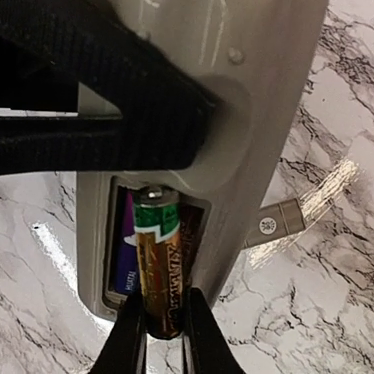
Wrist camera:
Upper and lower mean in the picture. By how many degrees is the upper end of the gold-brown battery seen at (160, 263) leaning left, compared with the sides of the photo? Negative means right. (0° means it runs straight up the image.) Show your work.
Ends: upper (154, 186); lower (166, 339)
Result: 4
